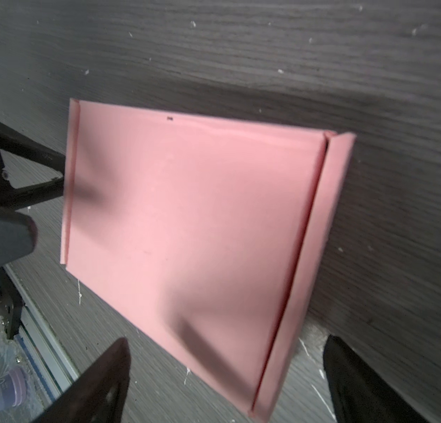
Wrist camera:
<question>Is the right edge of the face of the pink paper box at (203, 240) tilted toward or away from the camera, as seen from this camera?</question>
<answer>toward the camera</answer>
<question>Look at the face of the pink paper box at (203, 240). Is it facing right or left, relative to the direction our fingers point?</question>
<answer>left</answer>
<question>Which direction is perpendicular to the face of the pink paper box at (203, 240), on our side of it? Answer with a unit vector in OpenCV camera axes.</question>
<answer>(-0.54, 0.03, -0.84)</answer>
